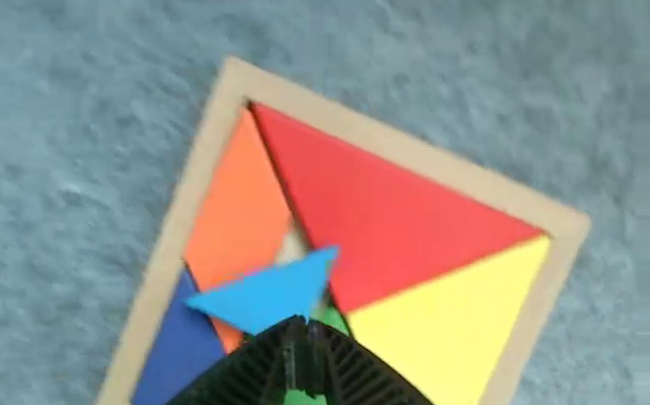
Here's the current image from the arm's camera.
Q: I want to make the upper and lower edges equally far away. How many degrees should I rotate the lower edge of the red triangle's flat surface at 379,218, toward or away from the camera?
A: Turn it toward the camera by 2°
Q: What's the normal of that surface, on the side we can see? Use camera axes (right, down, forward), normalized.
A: x=-0.01, y=-0.01, z=-1.00
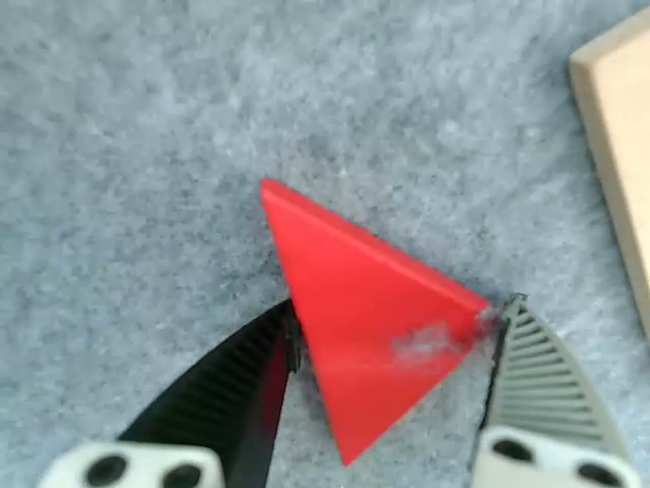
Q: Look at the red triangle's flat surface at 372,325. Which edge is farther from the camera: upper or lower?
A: The lower edge
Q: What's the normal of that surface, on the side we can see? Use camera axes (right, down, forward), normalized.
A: x=0.05, y=0.51, z=-0.86
